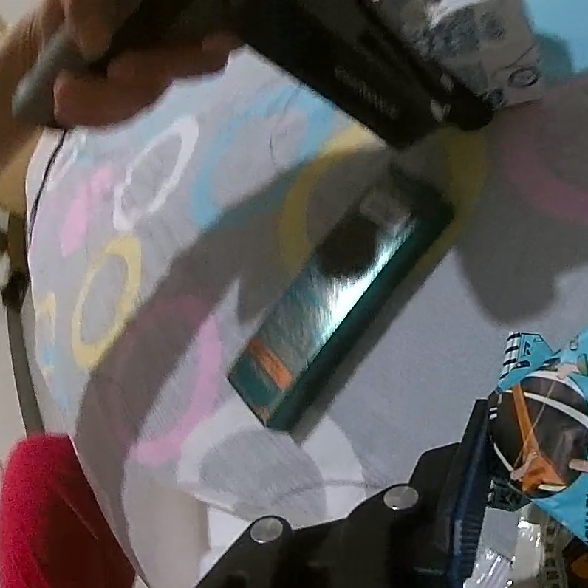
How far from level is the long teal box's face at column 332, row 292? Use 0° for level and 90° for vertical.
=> 2°.
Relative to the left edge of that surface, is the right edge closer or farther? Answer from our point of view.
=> Closer.
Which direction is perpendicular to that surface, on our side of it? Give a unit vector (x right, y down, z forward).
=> x=-0.57, y=-0.35, z=-0.74
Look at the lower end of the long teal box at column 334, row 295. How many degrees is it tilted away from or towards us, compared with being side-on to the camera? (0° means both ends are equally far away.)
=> Away by 2°.
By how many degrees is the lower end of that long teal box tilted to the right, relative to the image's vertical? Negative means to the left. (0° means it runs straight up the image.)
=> -35
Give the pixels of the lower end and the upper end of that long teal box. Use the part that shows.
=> column 255, row 419 and column 424, row 178
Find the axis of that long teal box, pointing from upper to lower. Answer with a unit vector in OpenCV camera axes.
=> x=-0.59, y=0.80, z=0.09
